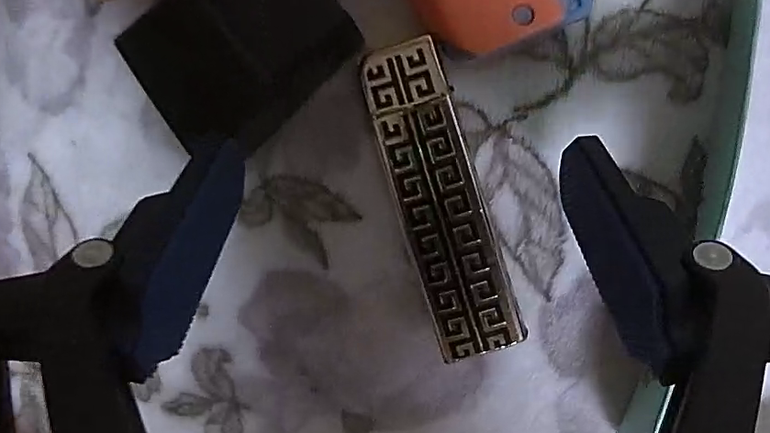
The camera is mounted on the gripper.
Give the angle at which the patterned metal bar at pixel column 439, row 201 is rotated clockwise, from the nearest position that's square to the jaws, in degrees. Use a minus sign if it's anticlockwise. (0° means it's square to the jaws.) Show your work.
Ends: upper column 393, row 44; lower column 486, row 355
Axis, lower to upper (right, down, forward): [-0.27, -0.96, -0.08]
Fingers: [0.02, -0.61, 0.79]
Result: -19

